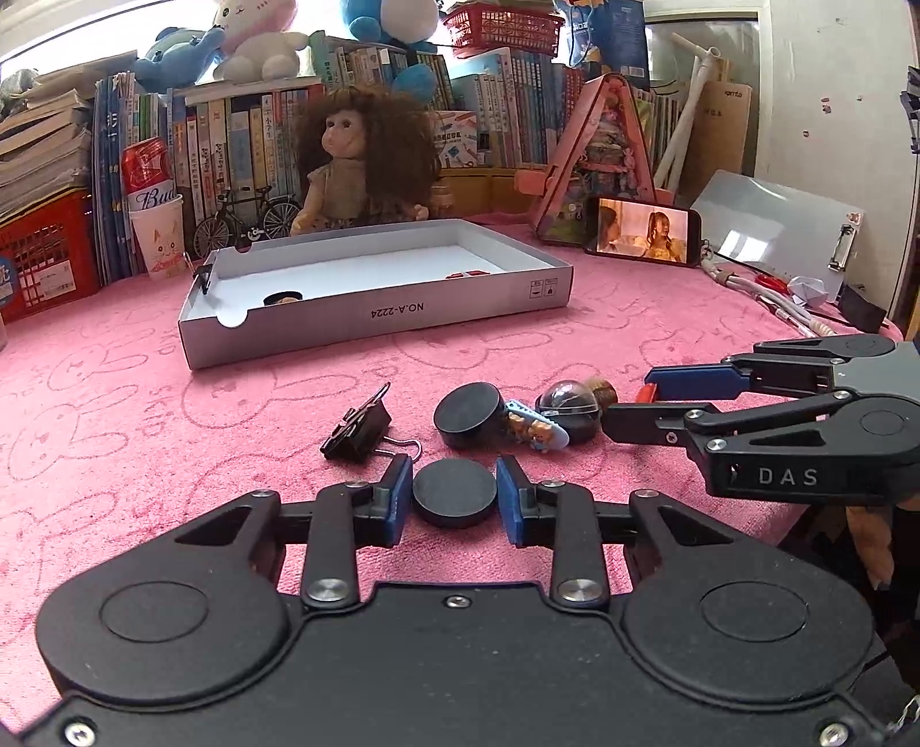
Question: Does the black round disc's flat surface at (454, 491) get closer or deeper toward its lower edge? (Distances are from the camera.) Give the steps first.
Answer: Normal (right, down, forward): x=-0.01, y=-0.77, z=-0.64
Result: closer

